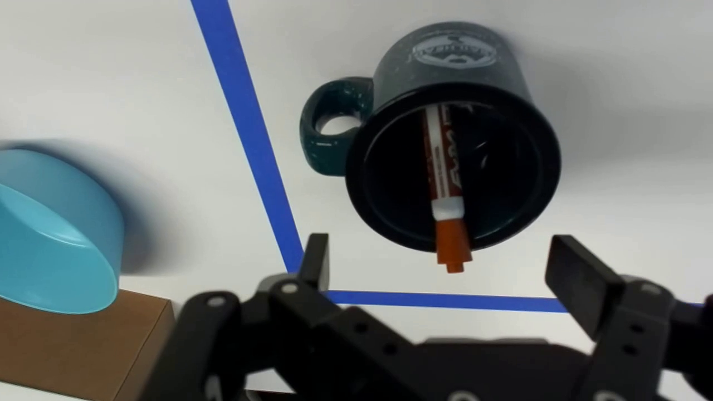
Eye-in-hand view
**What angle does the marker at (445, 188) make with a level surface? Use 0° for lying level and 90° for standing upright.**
47°

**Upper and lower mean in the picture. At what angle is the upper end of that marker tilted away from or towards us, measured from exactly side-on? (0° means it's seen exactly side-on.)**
away by 7°

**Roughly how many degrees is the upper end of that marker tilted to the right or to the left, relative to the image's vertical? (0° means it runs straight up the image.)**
left by 7°

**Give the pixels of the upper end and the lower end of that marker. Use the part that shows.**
(435, 105) and (456, 272)

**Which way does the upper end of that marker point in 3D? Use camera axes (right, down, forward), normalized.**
[-0.10, -0.99, 0.11]

